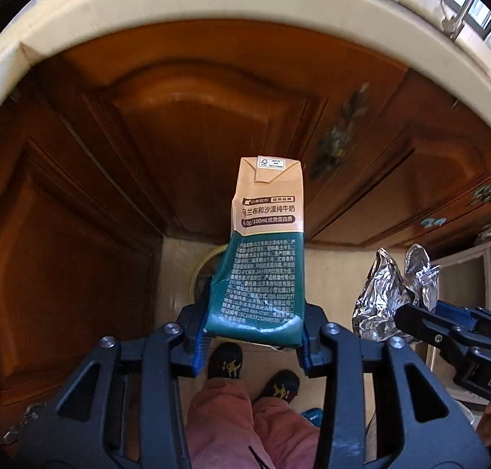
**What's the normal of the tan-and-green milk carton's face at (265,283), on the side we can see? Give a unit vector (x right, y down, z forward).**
x=-0.15, y=-0.56, z=-0.82

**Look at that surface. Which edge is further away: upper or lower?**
upper

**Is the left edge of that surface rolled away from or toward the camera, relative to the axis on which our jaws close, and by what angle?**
away by 7°

